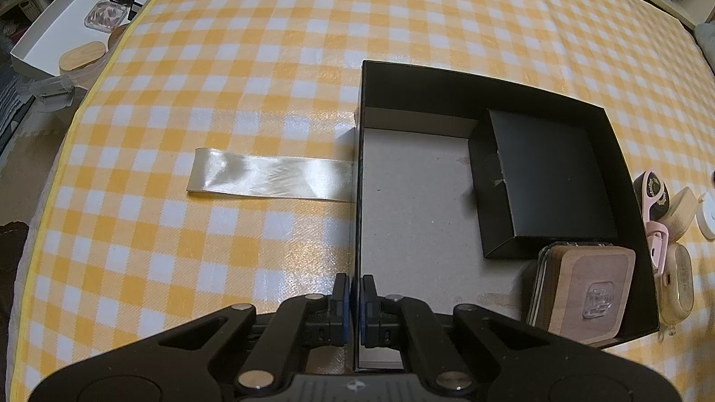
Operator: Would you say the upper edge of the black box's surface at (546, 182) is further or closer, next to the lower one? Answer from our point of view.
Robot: Further.
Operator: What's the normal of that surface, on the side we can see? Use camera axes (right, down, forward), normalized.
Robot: x=0.07, y=-0.42, z=-0.91
